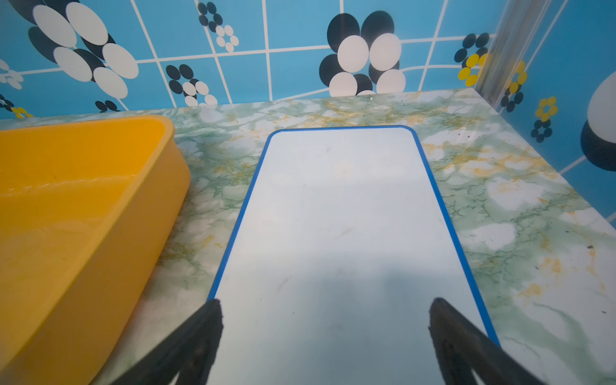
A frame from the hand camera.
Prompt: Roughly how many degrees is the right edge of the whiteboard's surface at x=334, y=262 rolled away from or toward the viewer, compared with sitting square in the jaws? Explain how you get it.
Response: Normal (right, down, forward): (-0.10, -0.68, -0.73)
Line between the fingertips: (1.00, 0.01, -0.04)
Result: 4° toward

